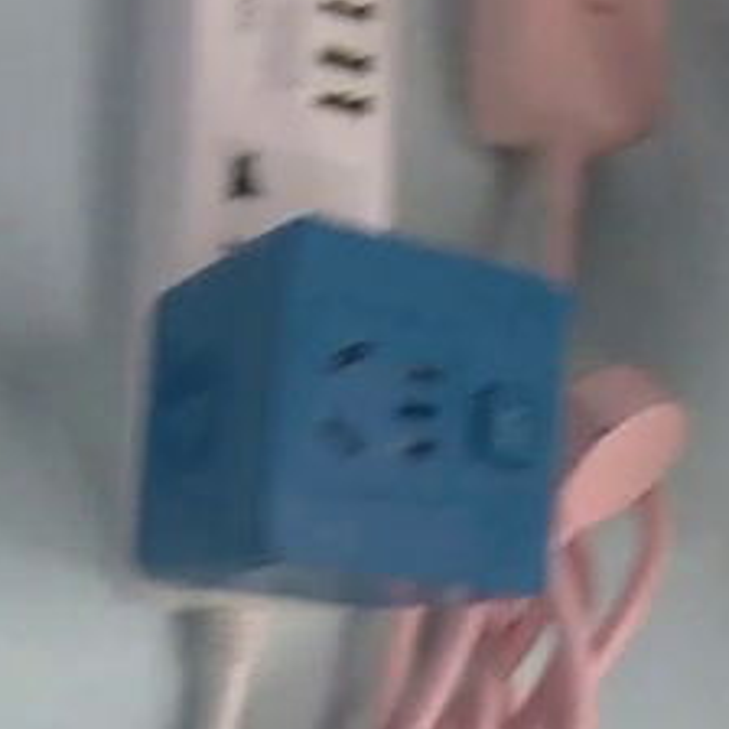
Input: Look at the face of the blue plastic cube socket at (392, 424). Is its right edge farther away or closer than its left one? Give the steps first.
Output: Normal (right, down, forward): (0.49, -0.19, -0.85)
Result: Farther away
